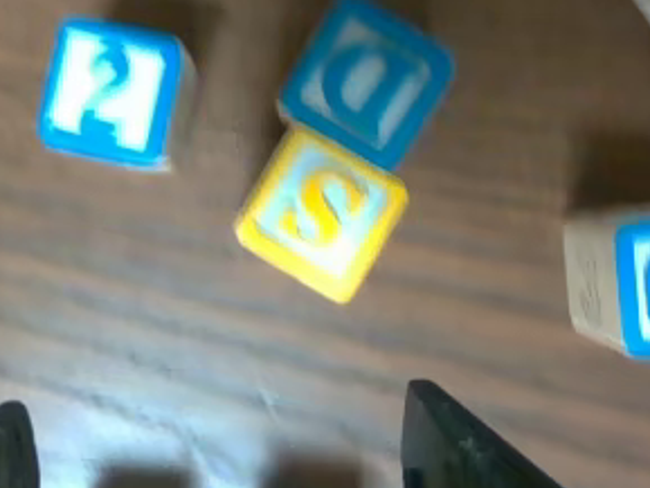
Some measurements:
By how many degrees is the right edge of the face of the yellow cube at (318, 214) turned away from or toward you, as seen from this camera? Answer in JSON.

{"direction": "away", "degrees": 4}

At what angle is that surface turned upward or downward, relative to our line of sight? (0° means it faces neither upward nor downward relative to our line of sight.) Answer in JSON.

{"direction": "down", "degrees": 5}

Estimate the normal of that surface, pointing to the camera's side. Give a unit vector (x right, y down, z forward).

x=0.08, y=0.12, z=-0.99

